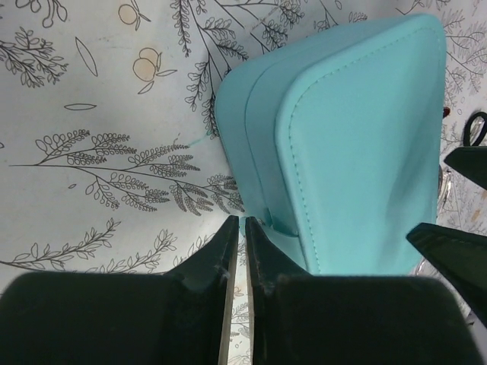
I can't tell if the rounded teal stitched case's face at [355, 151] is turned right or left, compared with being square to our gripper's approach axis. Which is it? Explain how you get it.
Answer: Normal (right, down, forward): (0.51, 0.28, -0.81)
Fingers: (0.00, -0.76, 0.65)
Result: Right
